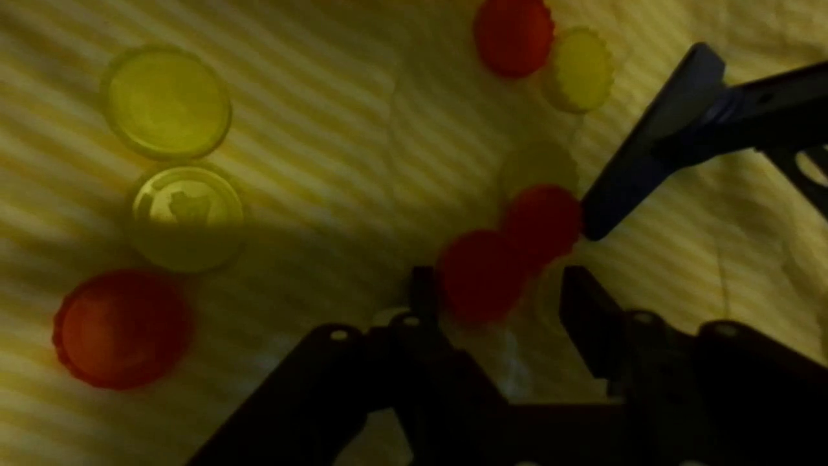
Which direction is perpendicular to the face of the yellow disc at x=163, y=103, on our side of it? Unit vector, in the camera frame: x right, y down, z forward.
[0.38, -0.01, -0.93]
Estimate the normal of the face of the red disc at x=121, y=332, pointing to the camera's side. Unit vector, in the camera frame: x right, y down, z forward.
[0.28, -0.02, -0.96]
